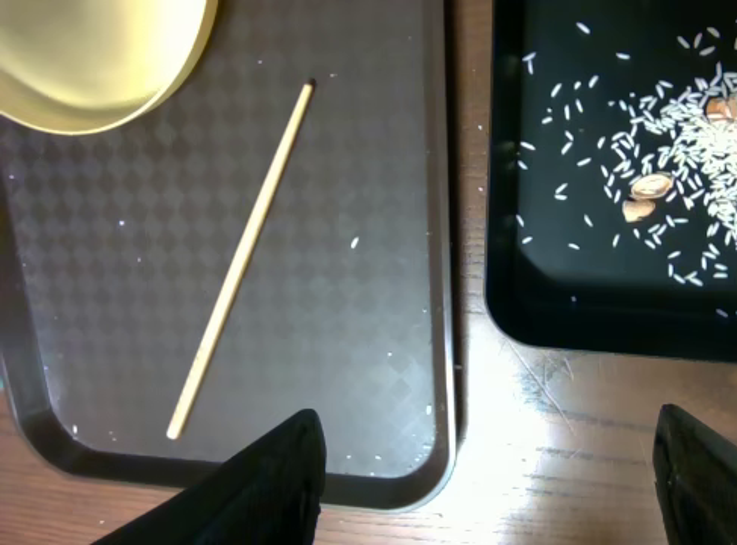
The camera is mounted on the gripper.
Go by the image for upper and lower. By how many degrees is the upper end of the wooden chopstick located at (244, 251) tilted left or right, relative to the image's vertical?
21° right
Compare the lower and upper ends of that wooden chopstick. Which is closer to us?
Upper
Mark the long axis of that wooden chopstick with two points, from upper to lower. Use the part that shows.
(311, 79) and (171, 438)
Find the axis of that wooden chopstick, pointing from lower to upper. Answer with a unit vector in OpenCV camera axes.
[0.39, -0.85, -0.35]
